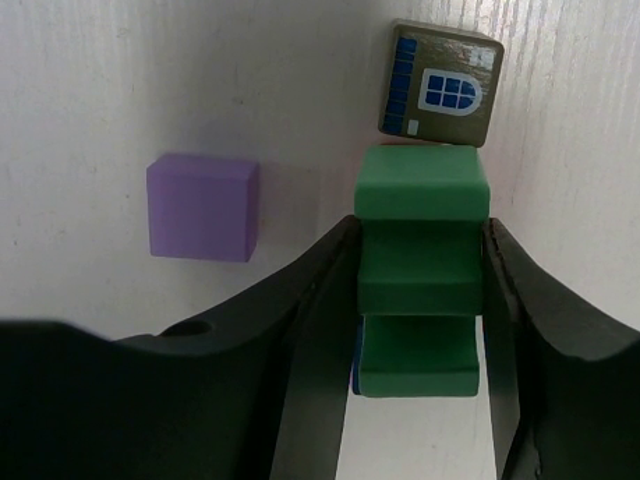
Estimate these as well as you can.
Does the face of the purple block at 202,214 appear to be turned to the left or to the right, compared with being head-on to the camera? left
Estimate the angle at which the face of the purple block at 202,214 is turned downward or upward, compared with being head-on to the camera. 23 deg down
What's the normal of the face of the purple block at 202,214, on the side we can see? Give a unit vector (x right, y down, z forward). x=-0.10, y=0.42, z=-0.90
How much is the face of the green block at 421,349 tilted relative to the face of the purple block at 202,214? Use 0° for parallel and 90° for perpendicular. 51 deg
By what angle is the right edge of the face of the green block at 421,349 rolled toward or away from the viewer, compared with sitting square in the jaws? 8 deg away
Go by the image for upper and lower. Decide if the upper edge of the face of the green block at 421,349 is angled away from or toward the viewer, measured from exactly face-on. away
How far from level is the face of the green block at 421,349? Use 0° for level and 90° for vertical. 53 deg
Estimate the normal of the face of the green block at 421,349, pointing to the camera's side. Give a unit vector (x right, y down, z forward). x=-0.05, y=-0.44, z=-0.90
